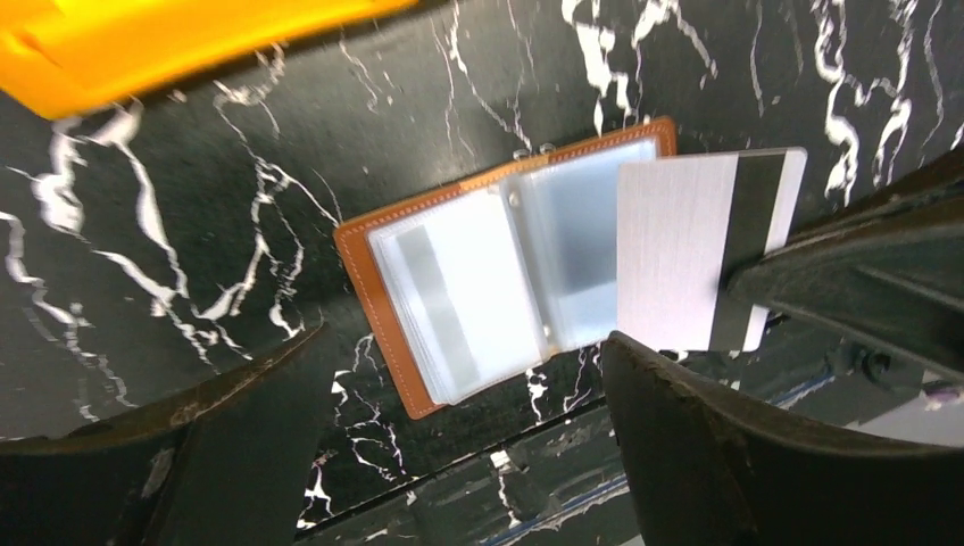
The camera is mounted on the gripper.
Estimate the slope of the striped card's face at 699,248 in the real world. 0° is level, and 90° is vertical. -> 34°
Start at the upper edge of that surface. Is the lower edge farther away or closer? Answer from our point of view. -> farther away
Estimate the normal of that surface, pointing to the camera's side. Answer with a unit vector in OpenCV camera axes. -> [-0.23, 0.49, -0.84]
